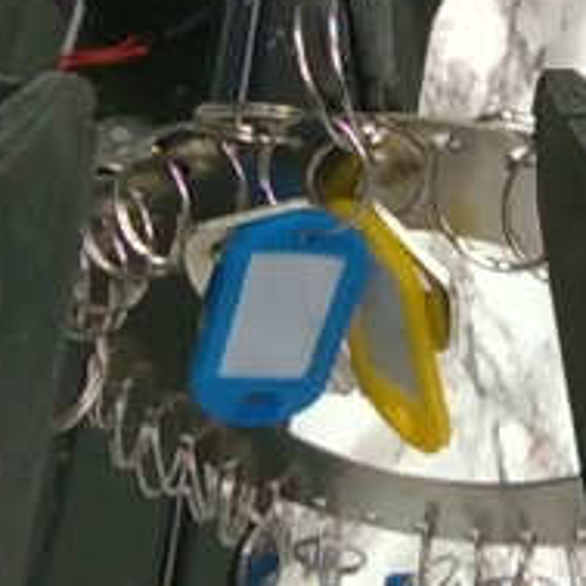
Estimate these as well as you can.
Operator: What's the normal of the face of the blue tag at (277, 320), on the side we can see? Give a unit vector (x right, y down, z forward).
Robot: [0.10, 0.63, -0.77]
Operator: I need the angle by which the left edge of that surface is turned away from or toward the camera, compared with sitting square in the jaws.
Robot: 8 deg toward
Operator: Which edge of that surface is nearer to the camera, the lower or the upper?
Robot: upper
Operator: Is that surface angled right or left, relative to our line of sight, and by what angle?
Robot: 7 deg right
